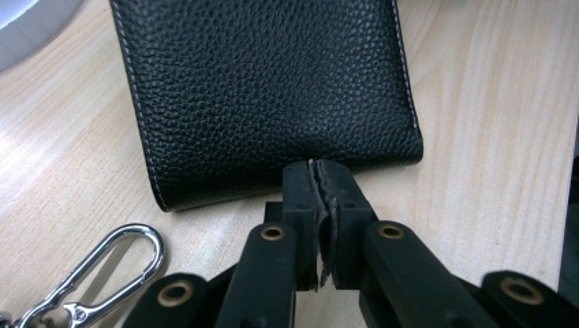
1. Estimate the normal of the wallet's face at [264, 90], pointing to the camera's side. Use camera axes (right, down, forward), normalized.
[0.11, -0.01, -0.99]
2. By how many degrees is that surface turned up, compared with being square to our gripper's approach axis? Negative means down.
18
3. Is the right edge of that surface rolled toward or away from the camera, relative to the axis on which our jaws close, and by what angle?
away from the camera by 6 degrees
